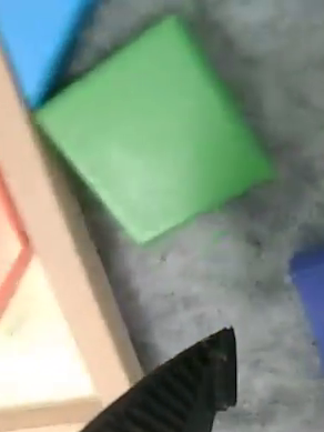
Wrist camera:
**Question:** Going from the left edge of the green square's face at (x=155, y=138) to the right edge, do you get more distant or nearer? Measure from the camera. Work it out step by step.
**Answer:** Normal (right, down, forward): [-0.22, 0.40, -0.89]
Result: Nearer

